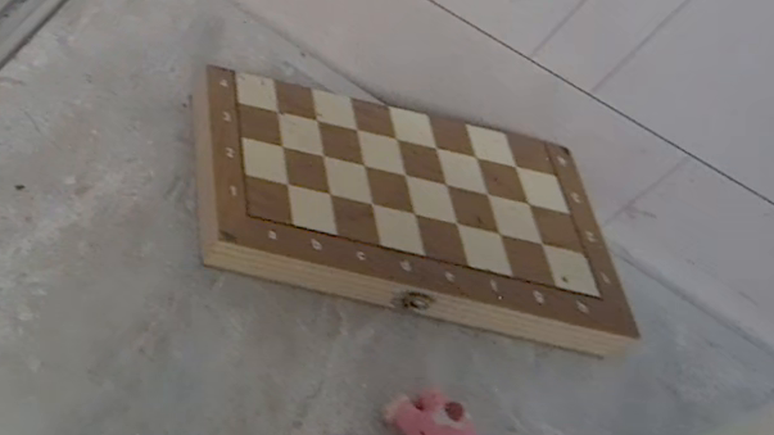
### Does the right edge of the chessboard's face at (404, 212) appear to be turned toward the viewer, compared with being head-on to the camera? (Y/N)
N

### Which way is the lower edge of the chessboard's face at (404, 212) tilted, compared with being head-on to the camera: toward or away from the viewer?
Toward

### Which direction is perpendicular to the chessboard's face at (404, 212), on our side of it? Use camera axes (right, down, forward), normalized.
(0.49, -0.50, -0.72)

